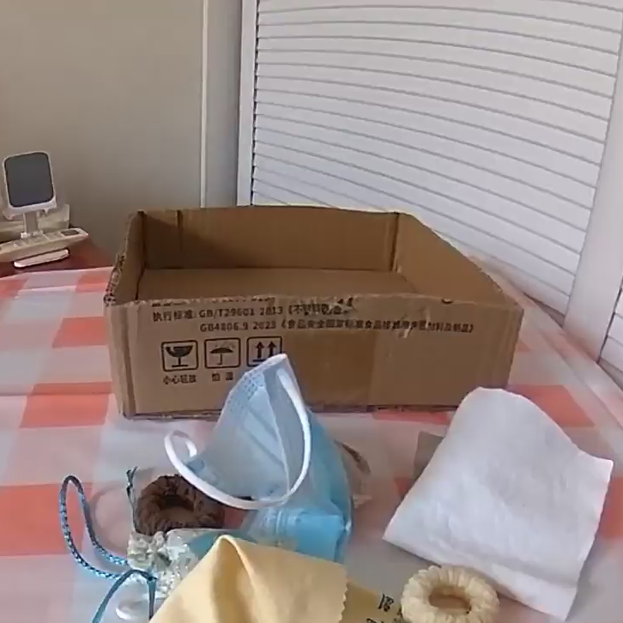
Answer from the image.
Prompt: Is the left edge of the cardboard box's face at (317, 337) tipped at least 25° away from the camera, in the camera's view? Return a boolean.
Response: False

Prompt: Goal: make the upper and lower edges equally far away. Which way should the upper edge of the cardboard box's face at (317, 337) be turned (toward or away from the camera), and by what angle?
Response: Turn it away from the camera by 27°

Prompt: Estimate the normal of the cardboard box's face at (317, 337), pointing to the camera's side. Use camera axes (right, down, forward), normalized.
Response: [0.20, 0.40, -0.89]

